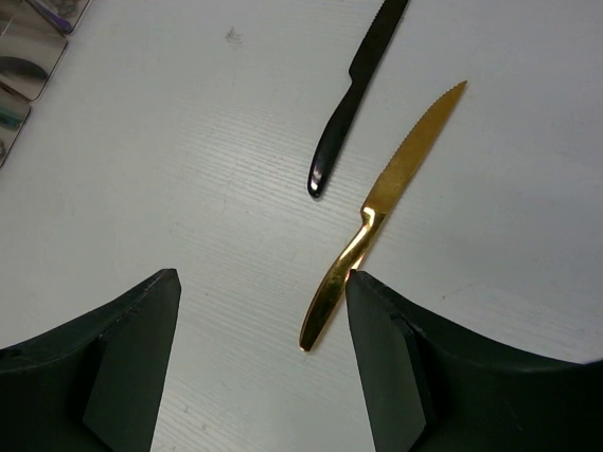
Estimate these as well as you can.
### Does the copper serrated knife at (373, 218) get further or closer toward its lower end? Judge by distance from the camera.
closer

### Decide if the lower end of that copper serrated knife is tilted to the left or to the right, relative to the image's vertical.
left

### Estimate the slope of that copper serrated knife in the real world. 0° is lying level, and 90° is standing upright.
0°

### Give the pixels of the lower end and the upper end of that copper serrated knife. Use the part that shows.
(297, 346) and (456, 77)

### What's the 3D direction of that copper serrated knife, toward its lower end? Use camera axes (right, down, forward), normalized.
(-0.51, 0.85, -0.10)

